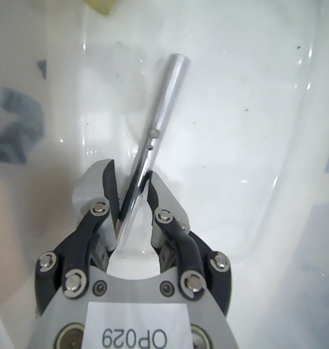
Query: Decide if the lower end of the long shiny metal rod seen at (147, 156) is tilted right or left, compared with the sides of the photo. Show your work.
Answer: Ends: lower (116, 244); upper (182, 54)
Result: left
